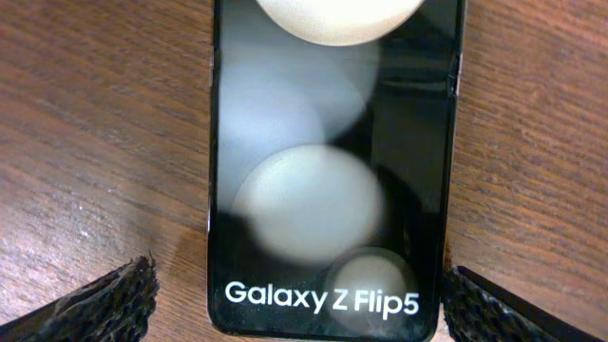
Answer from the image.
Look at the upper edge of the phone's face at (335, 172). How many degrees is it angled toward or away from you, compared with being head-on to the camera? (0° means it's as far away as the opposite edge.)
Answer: 4 degrees toward me
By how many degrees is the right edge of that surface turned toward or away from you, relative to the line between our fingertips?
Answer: 2 degrees toward me
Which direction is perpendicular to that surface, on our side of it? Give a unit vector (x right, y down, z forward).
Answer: (-0.04, 0.06, -1.00)
